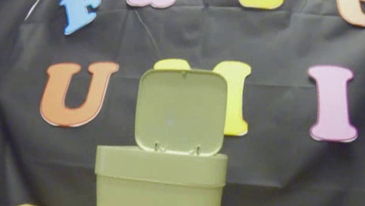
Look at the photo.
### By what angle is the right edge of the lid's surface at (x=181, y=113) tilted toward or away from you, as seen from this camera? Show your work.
Normal (right, down, forward): [-0.11, -0.14, -0.98]
Result: 7° toward

